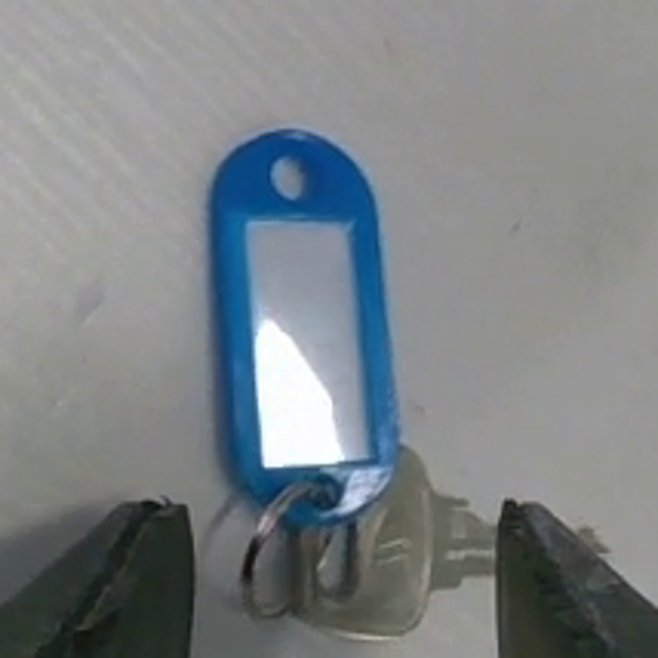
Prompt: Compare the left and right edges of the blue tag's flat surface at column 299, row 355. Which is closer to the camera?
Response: Left

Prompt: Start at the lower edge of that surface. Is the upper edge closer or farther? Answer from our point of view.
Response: Farther

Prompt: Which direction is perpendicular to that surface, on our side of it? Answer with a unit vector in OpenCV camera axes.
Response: [0.52, -0.21, -0.83]

